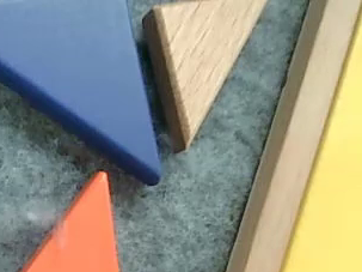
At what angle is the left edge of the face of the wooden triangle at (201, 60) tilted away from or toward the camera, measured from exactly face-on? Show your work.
Normal (right, down, forward): x=0.48, y=-0.22, z=-0.85
Result: 32° toward the camera.
